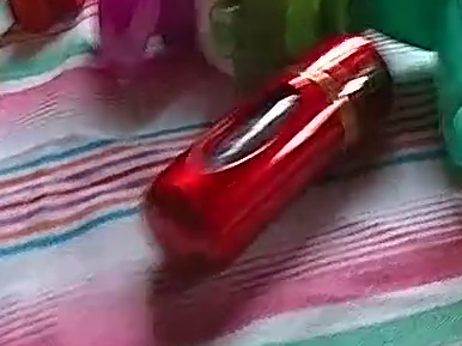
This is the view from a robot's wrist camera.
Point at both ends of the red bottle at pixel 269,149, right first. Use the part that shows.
381,55 and 162,247

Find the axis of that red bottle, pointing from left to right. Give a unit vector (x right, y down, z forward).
[0.68, -0.59, 0.44]

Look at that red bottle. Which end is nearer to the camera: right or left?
the left end

